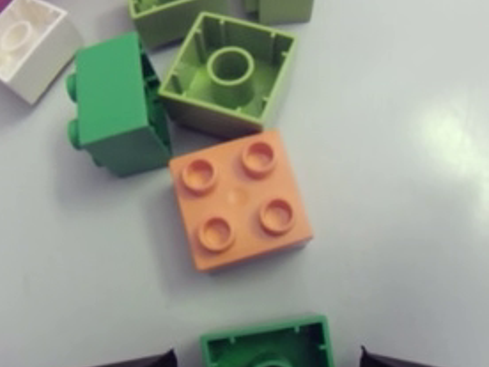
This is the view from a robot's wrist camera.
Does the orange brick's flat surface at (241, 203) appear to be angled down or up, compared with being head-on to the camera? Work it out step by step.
Normal (right, down, forward): [-0.04, -0.27, -0.96]
Result: Up

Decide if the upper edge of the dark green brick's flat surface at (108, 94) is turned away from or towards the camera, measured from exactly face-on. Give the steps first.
Normal (right, down, forward): [-0.03, -0.26, -0.97]
Result: Away from the camera

